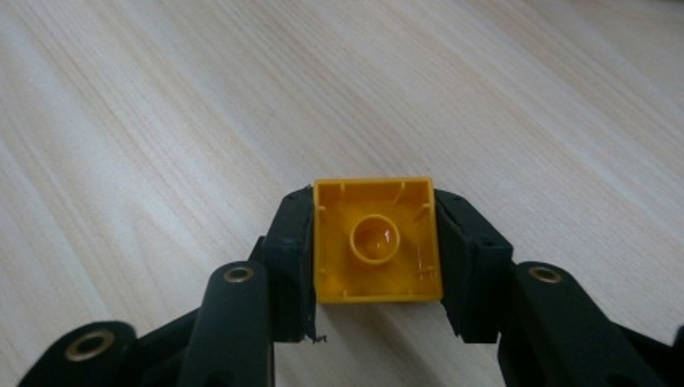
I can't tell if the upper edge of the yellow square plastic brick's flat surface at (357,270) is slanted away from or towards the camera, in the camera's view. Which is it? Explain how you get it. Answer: Normal (right, down, forward): [0.01, -0.36, -0.93]
Result: away from the camera
